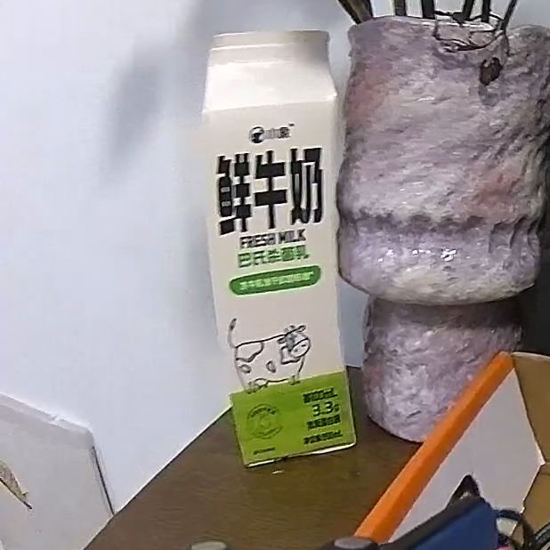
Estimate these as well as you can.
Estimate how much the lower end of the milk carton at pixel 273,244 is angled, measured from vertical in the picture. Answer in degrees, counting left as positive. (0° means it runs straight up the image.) -3
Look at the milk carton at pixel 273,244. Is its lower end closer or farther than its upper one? Farther
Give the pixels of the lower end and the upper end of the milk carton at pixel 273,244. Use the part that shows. 300,456 and 275,30
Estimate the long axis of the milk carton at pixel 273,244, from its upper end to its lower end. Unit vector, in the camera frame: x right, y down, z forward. (0.10, 0.96, 0.25)
